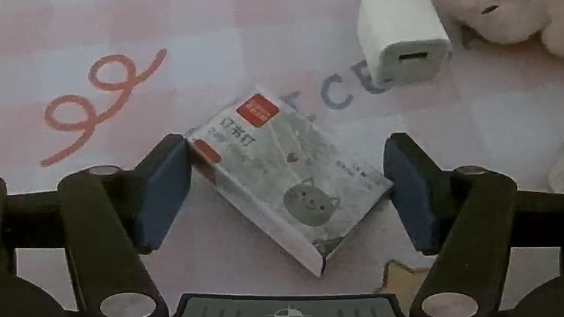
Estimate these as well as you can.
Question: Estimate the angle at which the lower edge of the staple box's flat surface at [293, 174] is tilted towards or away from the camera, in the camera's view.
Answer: 31 degrees towards the camera.

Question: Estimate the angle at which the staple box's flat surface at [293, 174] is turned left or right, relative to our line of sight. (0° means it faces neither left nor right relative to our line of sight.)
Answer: 1 degree right.

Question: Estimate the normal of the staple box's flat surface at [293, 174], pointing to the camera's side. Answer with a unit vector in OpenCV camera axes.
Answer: [0.00, -0.54, -0.84]

